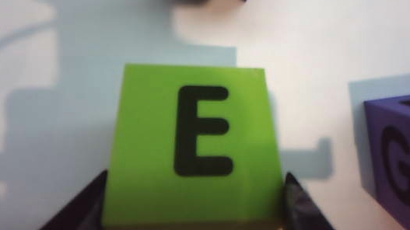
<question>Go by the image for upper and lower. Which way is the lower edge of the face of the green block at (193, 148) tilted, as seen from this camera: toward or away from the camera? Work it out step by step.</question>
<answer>Normal (right, down, forward): (0.10, -0.36, -0.93)
Result: toward the camera</answer>
